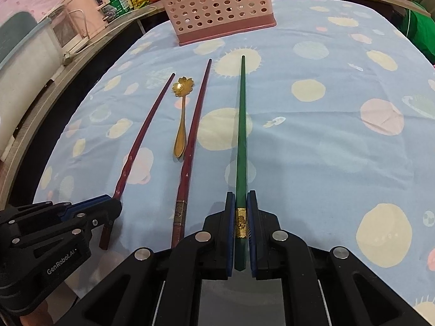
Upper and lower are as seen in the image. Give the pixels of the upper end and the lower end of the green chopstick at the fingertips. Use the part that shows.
[243, 55] and [240, 270]

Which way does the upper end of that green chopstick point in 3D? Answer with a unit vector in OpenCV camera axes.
(0.08, -0.84, 0.54)

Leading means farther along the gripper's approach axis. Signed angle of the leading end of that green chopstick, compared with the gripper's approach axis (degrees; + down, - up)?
-38

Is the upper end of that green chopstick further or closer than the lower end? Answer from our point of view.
further

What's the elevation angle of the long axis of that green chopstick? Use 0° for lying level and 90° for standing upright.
4°

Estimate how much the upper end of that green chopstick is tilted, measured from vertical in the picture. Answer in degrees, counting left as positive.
-1

